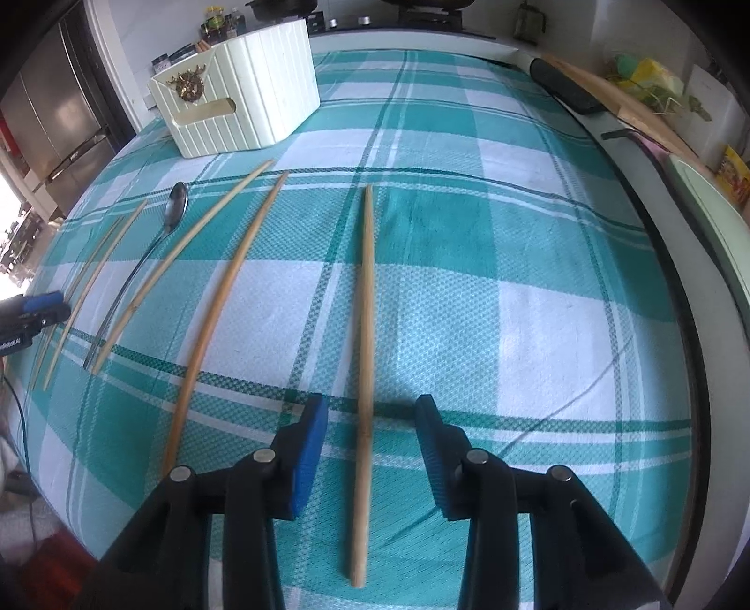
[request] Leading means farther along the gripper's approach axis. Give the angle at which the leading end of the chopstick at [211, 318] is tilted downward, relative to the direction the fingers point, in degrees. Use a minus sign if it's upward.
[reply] -51
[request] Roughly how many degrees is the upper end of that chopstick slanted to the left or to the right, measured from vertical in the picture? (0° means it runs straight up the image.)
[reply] Right by 22°.
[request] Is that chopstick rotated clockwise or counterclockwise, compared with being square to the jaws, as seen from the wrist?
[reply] CW.
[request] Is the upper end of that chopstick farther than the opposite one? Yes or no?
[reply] Yes.
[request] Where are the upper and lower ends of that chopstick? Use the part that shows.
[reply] [287, 171] and [167, 476]
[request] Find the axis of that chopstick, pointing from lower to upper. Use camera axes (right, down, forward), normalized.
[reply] x=0.18, y=-0.87, z=0.47
